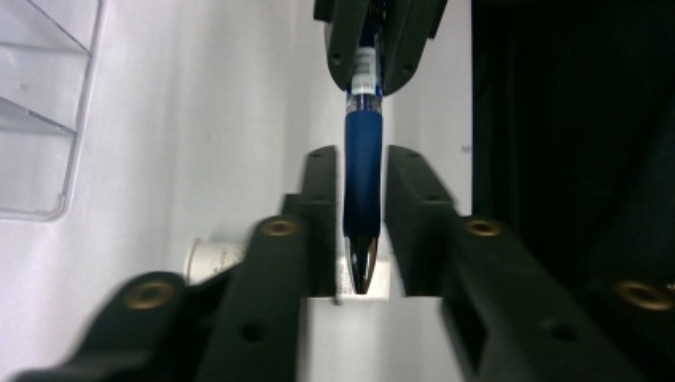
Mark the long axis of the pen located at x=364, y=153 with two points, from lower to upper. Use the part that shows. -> x=361, y=293 and x=367, y=0
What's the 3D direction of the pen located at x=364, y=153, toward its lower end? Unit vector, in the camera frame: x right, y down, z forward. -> [-0.03, 0.99, -0.14]
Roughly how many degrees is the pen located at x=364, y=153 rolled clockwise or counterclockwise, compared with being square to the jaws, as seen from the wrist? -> clockwise by 2°
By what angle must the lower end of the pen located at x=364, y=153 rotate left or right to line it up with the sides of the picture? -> turn it right by 1°
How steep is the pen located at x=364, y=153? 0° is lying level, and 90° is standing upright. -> 1°
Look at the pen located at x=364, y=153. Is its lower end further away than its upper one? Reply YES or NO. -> NO
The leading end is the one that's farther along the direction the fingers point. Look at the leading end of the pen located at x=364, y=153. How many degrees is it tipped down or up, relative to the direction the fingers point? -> up by 63°
